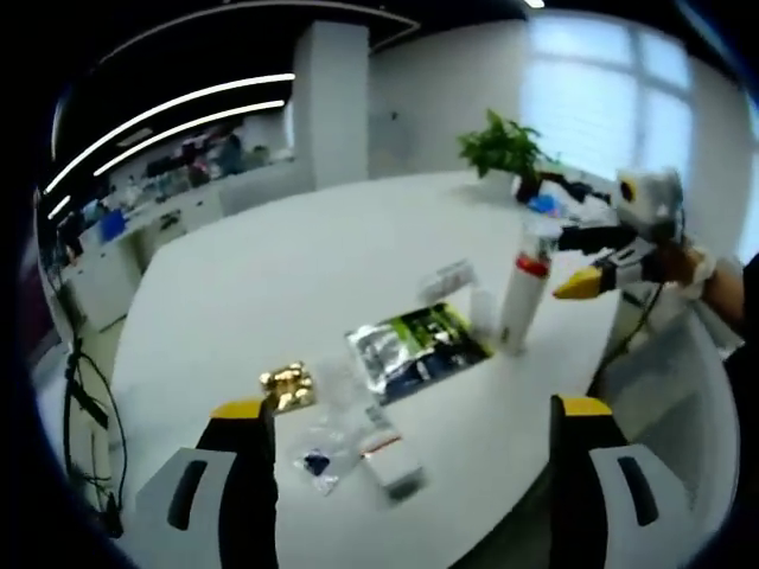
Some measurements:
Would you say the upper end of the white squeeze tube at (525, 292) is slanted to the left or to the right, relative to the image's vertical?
Right.

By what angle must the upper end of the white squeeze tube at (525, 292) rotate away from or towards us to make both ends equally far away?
Turn it away from us by 28 degrees.

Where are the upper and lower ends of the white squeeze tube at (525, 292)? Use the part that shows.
(541, 231) and (504, 352)

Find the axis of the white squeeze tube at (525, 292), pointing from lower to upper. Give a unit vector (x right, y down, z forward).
(-0.01, -0.87, -0.50)

